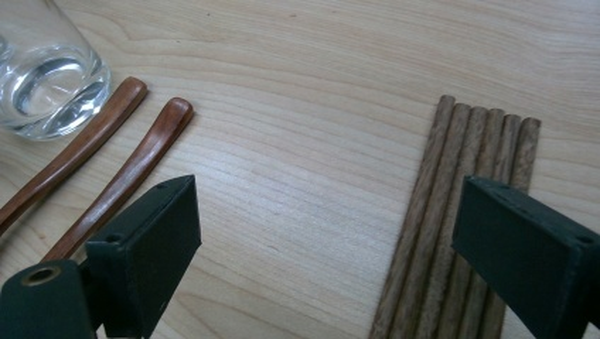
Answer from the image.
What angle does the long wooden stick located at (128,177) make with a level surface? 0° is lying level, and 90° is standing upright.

2 deg

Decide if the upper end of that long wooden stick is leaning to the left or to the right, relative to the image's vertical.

Right

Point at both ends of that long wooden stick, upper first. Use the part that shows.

(189,104) and (54,265)

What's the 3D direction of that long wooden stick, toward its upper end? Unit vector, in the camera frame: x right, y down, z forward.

(0.48, -0.80, 0.36)

